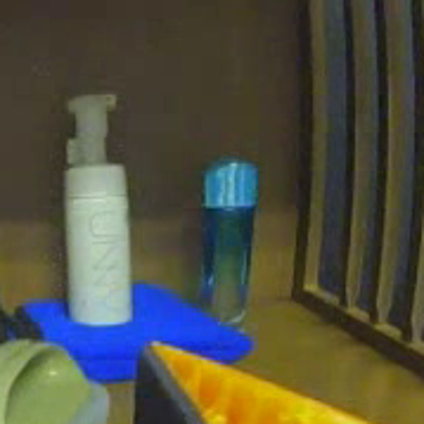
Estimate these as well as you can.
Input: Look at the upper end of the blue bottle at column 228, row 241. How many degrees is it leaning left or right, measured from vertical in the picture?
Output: 3° right
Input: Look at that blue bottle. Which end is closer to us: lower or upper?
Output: the upper end
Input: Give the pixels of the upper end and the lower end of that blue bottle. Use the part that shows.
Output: column 232, row 159 and column 222, row 323
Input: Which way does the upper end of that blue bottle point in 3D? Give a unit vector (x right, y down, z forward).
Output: (0.02, -0.96, -0.27)
